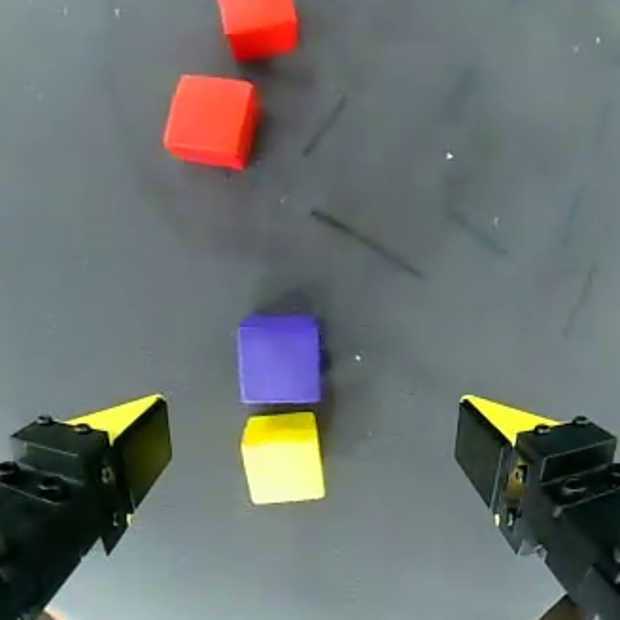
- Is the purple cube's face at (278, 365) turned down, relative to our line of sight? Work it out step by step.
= Normal (right, down, forward): [0.01, 0.14, -0.99]
Result: yes
